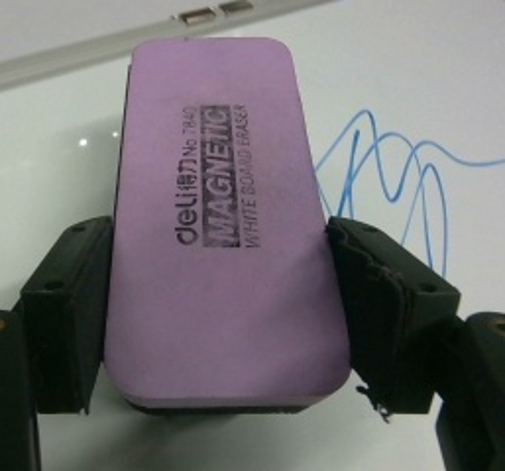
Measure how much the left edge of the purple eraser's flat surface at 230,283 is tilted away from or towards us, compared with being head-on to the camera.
7° towards.

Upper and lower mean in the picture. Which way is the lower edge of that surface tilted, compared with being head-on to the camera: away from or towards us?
Towards.

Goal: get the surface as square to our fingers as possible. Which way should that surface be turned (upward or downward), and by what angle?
Turn it 41° down.

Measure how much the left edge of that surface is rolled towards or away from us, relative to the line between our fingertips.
1° towards.

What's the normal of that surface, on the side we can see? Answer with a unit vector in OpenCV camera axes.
[0.16, -0.40, -0.90]

